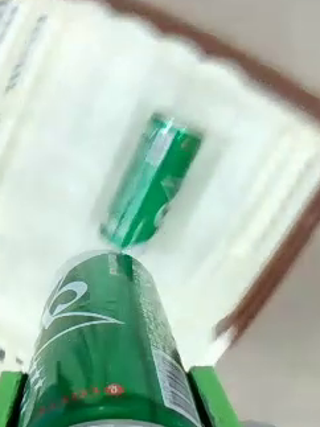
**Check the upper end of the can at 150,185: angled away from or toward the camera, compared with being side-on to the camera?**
Toward the camera

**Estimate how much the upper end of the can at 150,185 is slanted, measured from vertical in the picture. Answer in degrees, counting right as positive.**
27

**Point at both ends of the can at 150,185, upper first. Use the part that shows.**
181,122 and 118,247

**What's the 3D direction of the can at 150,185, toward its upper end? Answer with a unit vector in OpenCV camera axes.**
[0.45, -0.86, -0.26]

